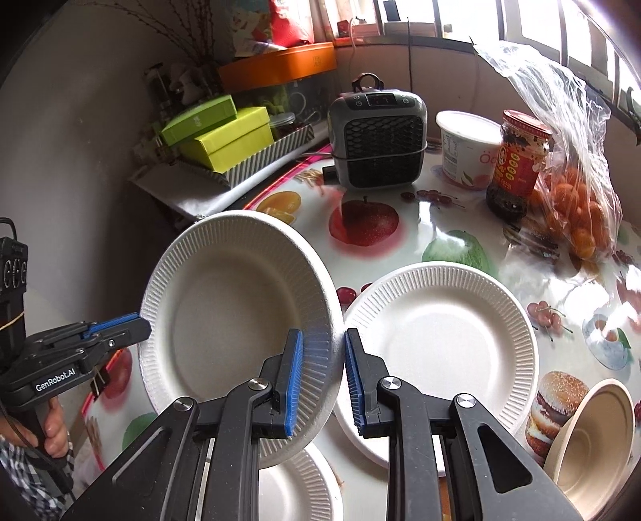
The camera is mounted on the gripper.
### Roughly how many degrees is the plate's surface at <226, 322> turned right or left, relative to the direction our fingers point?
Left by 18 degrees

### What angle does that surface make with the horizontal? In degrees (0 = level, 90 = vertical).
19 degrees

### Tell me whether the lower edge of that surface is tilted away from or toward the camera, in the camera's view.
Toward

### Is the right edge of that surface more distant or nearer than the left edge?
Nearer

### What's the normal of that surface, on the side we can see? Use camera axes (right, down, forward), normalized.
(-0.26, -0.35, -0.90)

